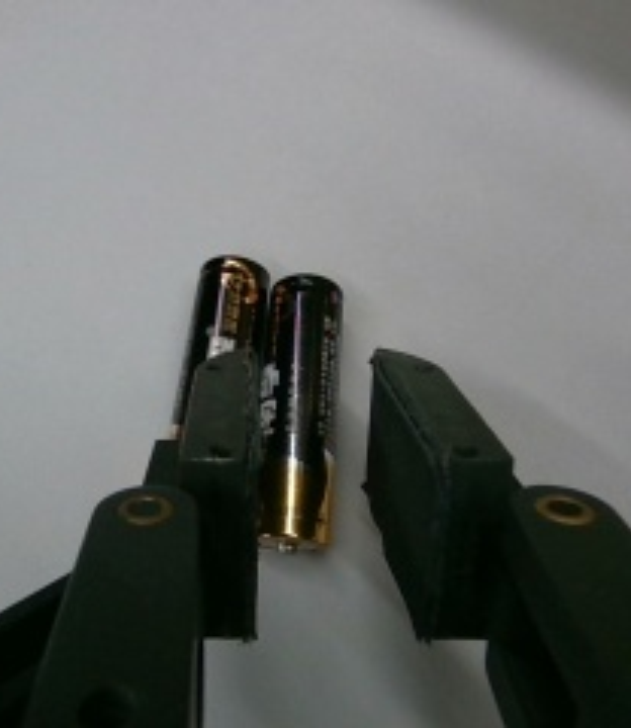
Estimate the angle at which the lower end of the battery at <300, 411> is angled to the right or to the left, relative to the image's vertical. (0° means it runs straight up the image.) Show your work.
Ends: lower <291, 551>; upper <308, 274>
Result: Left by 3°.

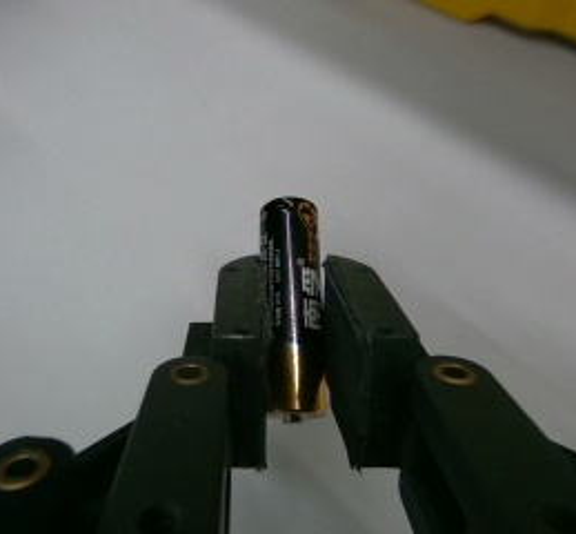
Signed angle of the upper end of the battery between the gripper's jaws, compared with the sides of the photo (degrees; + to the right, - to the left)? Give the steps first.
Ends: upper <289, 198>; lower <298, 421>
Result: -2

